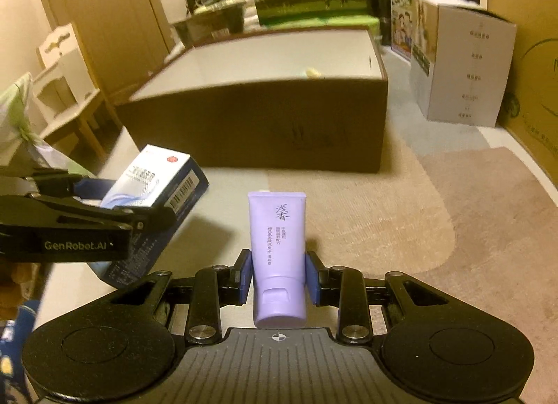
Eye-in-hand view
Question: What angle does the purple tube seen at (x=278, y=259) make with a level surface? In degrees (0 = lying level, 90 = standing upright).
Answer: 3°

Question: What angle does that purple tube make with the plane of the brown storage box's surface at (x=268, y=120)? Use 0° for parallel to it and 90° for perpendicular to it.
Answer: 77°

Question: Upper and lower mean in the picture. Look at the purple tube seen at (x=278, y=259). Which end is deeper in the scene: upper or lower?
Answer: upper

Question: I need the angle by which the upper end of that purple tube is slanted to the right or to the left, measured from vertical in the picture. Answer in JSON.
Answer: {"direction": "left", "degrees": 1}

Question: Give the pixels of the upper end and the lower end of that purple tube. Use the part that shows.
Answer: (x=277, y=190) and (x=280, y=328)

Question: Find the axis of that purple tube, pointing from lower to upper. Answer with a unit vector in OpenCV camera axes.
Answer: (-0.02, -0.80, 0.61)

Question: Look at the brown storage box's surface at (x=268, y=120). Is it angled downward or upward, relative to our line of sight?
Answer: down

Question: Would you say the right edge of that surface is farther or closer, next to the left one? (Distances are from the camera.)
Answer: closer

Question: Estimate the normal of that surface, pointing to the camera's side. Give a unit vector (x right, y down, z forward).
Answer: (-0.21, 0.77, -0.60)

